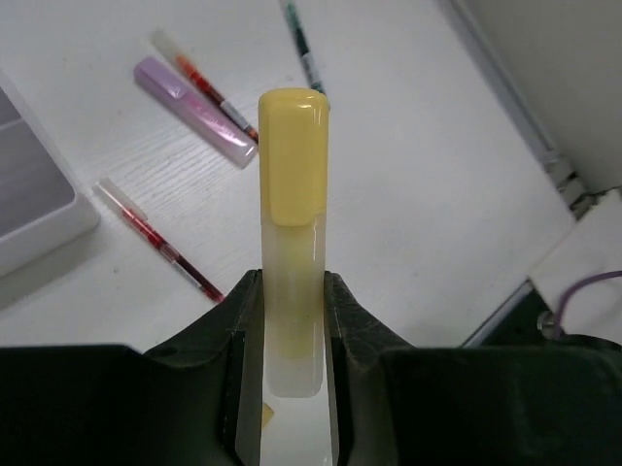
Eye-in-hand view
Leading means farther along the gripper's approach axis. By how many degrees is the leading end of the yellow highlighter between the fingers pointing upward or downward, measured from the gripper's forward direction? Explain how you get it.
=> Ends: upper (292, 89); lower (293, 397)
Axis, lower to upper (right, down, forward): x=0.01, y=-0.94, z=-0.35
Fingers: x=0.00, y=-0.77, z=0.64
Result: Up by 60°
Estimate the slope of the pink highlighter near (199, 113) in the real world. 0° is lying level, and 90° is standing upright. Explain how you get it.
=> Ends: right (252, 158); left (138, 63)
Axis, left to right (right, down, forward): x=0.76, y=0.61, z=0.21
Up: x=0.30, y=-0.17, z=-0.94
Result: 4°
